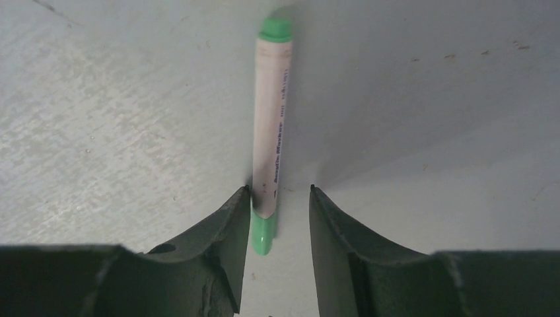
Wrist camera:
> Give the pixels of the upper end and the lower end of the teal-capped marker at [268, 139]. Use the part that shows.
[275, 19] and [261, 255]
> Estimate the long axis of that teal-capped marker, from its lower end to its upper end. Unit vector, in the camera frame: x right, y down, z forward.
(0.07, -0.83, -0.55)
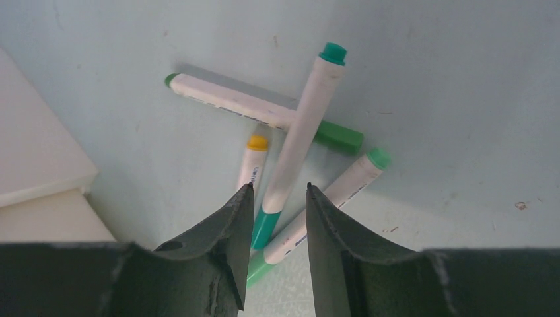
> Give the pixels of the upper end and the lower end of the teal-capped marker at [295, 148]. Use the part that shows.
[338, 45] and [254, 248]
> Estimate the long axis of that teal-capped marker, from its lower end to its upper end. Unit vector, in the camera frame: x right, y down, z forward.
(0.33, -0.83, -0.45)
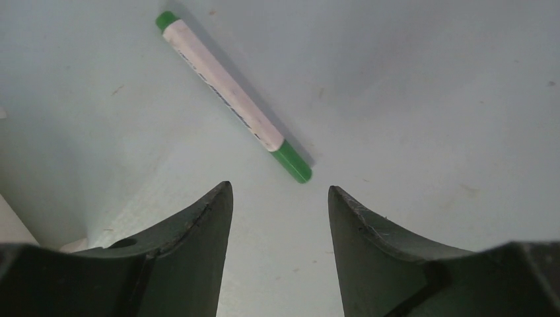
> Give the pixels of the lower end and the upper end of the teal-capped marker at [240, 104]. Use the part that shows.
[308, 180] and [160, 15]
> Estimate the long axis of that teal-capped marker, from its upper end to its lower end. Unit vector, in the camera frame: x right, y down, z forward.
(0.64, 0.70, 0.31)
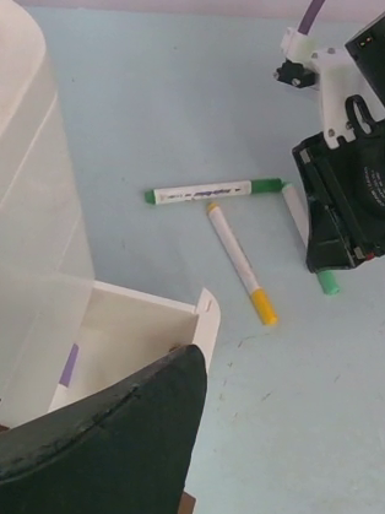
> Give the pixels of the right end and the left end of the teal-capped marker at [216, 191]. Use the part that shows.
[284, 184] and [145, 198]
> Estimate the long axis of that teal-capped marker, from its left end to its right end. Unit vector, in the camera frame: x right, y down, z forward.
(0.97, -0.17, 0.16)
